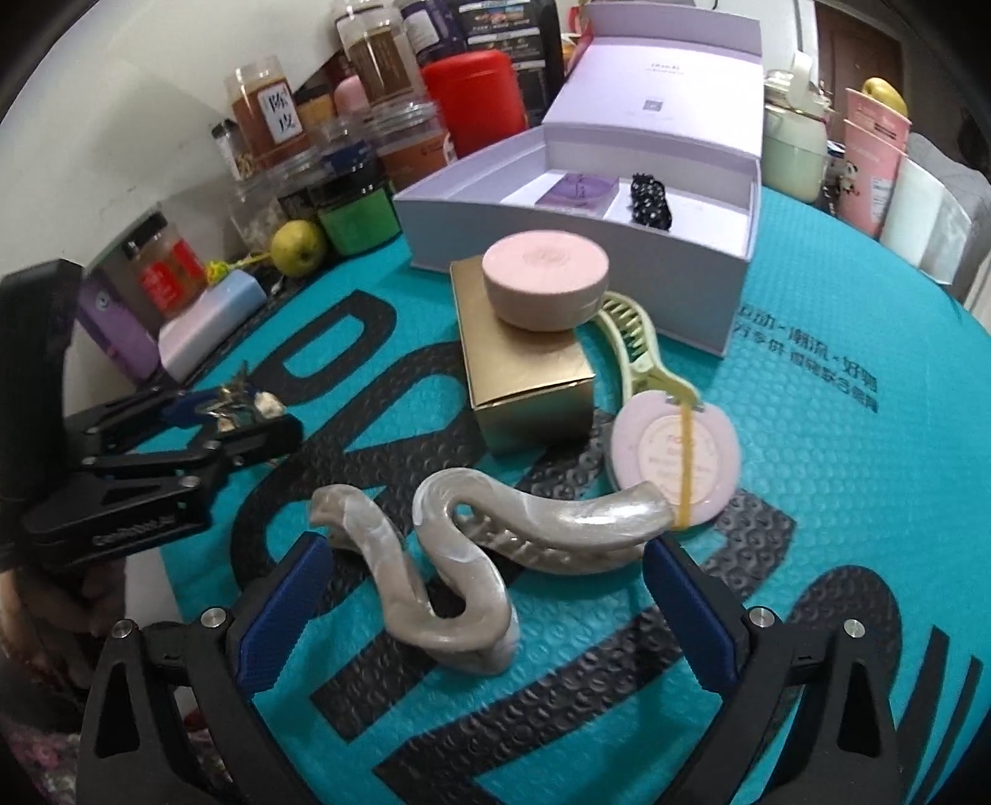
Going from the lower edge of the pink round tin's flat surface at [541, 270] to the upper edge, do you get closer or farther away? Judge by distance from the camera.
farther away
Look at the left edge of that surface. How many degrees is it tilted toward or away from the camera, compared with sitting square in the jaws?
away by 8 deg
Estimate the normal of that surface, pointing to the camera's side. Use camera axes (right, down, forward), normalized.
(-0.12, -0.58, -0.80)
